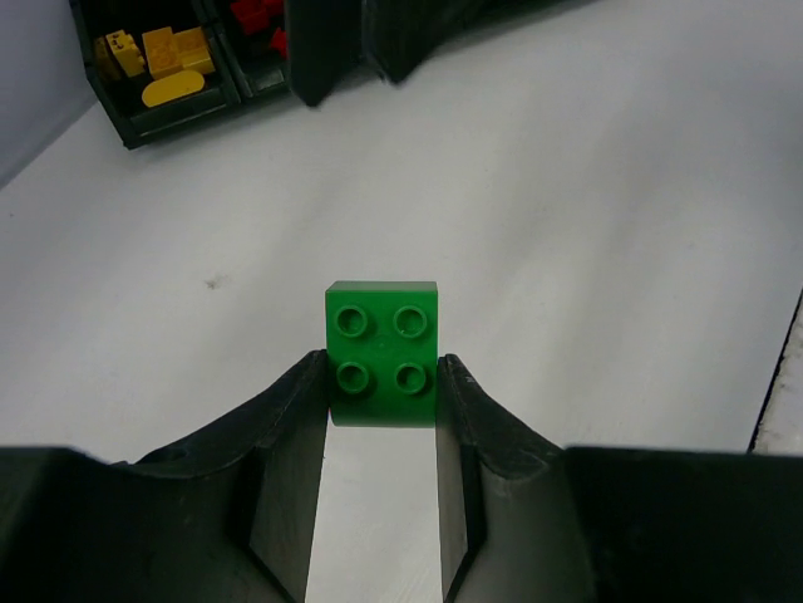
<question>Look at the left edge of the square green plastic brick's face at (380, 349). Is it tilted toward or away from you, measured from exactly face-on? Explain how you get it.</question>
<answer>Normal (right, down, forward): x=-0.10, y=0.13, z=-0.99
Result: away from me</answer>
